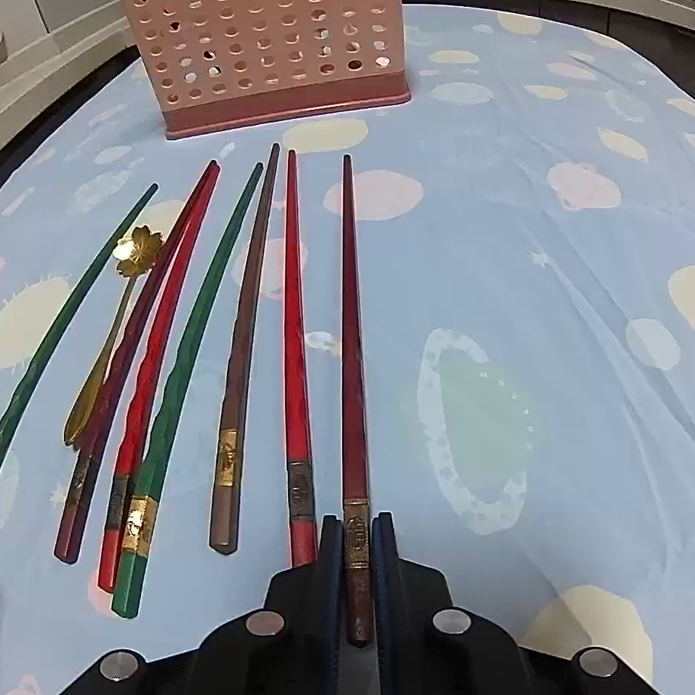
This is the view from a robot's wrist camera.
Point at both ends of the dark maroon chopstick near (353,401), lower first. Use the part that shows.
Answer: (360,647) and (347,155)
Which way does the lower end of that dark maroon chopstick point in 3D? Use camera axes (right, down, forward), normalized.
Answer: [0.02, 0.77, -0.64]
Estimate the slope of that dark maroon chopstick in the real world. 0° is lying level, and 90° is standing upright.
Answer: 1°
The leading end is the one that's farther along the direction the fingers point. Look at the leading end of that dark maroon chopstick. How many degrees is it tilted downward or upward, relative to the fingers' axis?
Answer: 44° up
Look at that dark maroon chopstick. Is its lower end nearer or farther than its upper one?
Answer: Nearer
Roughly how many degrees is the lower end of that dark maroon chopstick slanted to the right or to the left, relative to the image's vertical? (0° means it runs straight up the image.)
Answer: 2° right
